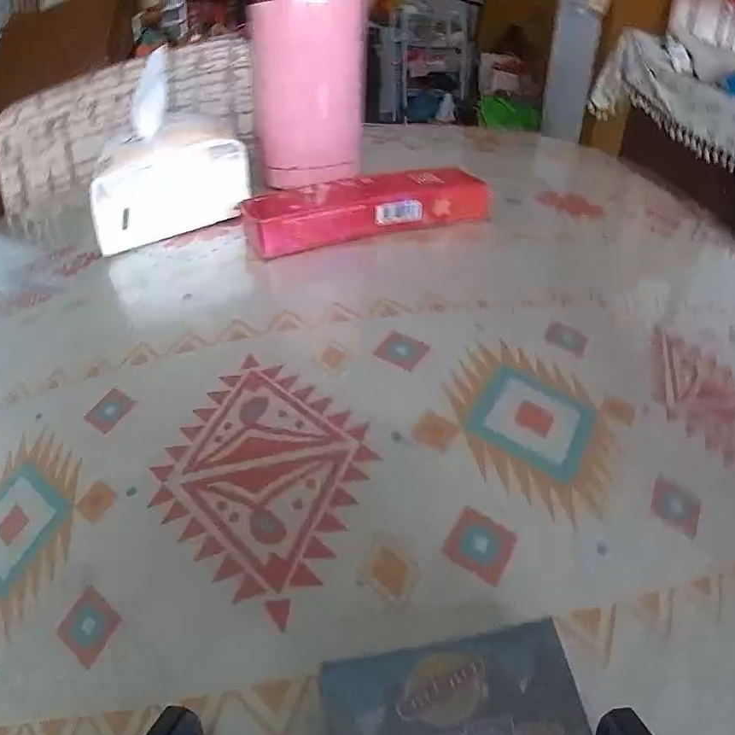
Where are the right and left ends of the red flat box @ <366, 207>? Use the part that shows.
<489, 192> and <245, 235>
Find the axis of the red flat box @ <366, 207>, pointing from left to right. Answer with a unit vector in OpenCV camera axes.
(0.90, -0.29, 0.32)
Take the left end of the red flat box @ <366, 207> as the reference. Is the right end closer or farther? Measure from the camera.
farther
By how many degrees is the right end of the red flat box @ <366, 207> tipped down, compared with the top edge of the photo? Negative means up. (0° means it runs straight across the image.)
-10
